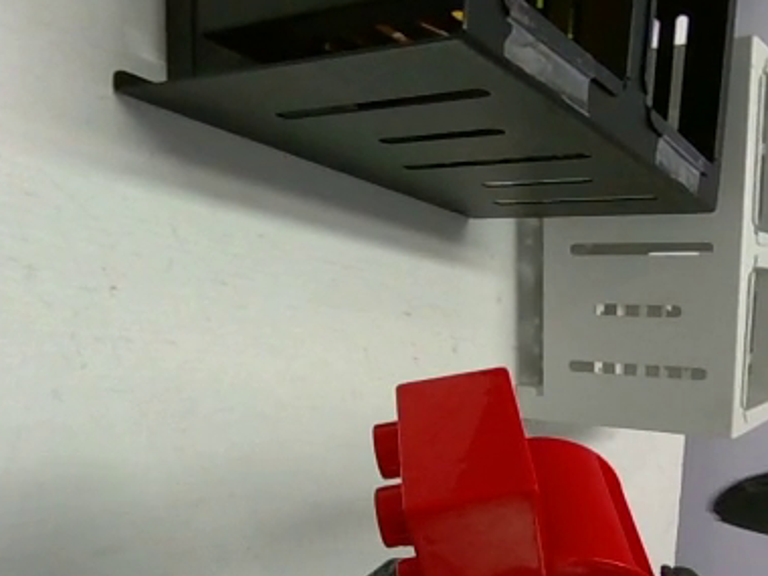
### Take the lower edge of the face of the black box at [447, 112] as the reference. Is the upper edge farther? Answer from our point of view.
No

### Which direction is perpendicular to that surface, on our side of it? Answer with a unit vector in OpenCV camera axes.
[-0.07, 0.99, -0.09]

